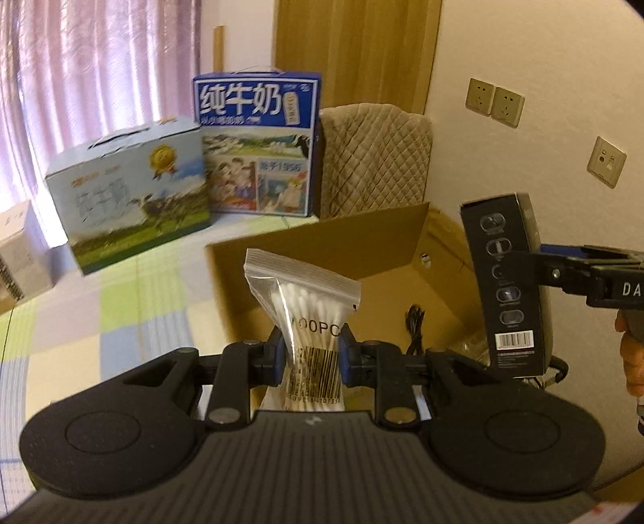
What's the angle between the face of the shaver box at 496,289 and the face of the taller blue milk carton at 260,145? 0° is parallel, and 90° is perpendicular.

47 deg.

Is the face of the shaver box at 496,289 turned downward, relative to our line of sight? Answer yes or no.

Yes.

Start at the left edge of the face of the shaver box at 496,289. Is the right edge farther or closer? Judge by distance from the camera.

Closer.

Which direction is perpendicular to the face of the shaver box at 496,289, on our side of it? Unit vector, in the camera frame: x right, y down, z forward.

x=-0.64, y=0.18, z=-0.74

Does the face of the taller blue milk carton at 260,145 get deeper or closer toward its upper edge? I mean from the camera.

Closer.

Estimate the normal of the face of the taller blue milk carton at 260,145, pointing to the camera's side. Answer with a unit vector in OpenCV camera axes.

x=0.00, y=0.65, z=-0.76

